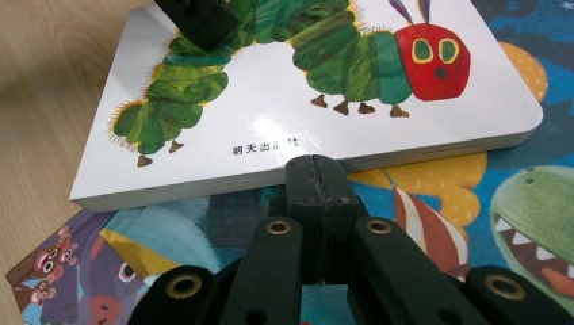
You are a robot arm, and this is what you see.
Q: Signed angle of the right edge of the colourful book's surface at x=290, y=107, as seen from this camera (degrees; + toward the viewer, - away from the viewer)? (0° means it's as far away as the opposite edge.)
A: 11
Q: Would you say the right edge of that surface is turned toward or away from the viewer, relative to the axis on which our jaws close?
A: toward
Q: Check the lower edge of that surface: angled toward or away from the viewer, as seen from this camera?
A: toward
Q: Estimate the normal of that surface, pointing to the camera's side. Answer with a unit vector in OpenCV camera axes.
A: (-0.16, -0.47, -0.87)
